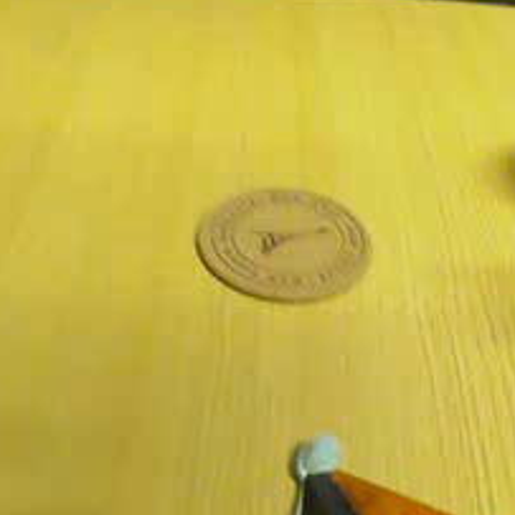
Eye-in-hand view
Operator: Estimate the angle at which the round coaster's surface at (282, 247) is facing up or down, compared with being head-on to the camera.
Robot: 47° up
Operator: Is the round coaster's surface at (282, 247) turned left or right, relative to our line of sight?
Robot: right
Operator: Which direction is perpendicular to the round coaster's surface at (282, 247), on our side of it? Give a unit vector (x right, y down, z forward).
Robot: x=0.11, y=-0.72, z=-0.69
